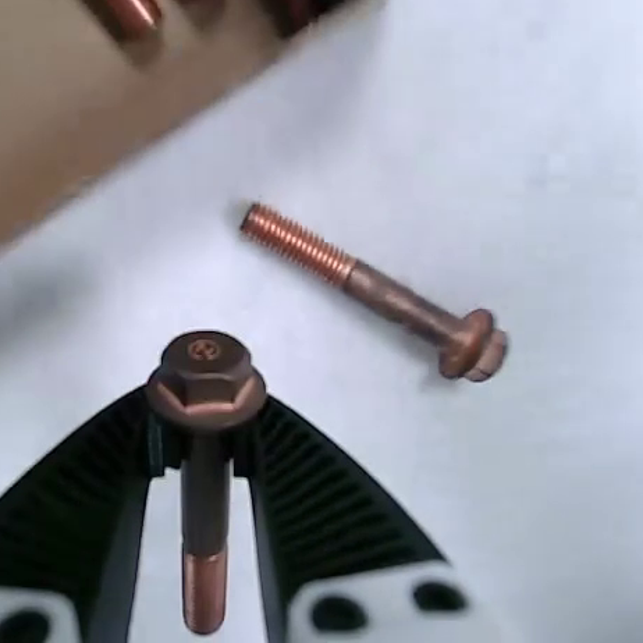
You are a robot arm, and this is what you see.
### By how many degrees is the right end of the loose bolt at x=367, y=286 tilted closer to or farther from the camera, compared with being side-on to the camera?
farther from the camera by 17 degrees

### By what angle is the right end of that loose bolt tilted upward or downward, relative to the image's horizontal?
downward by 31 degrees

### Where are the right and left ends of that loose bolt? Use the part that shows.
x=501, y=365 and x=245, y=213

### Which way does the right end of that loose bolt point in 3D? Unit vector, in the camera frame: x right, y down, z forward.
(0.84, 0.49, 0.25)

